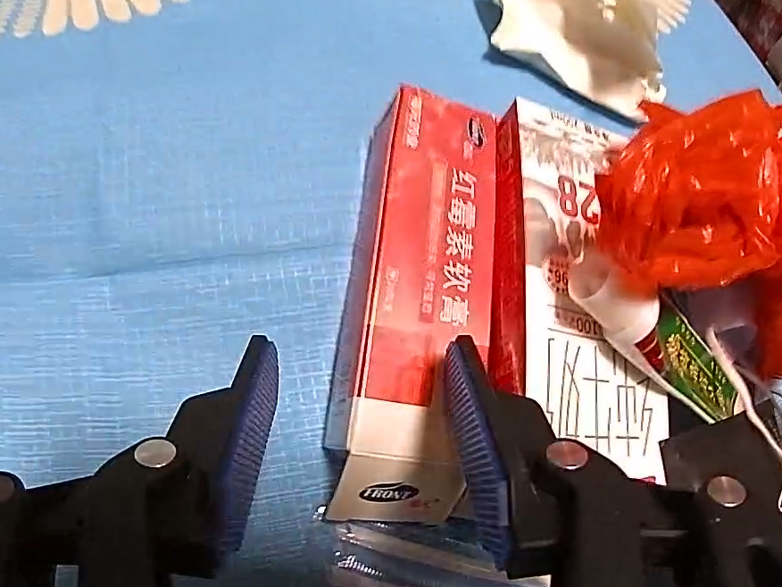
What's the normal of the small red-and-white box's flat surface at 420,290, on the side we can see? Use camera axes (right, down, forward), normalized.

[0.24, -0.27, -0.93]

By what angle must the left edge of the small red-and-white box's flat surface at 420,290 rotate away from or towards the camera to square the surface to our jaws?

turn it 10° away from the camera

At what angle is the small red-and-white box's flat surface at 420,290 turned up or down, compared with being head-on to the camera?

17° up

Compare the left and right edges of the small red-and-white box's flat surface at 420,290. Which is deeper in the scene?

the right edge

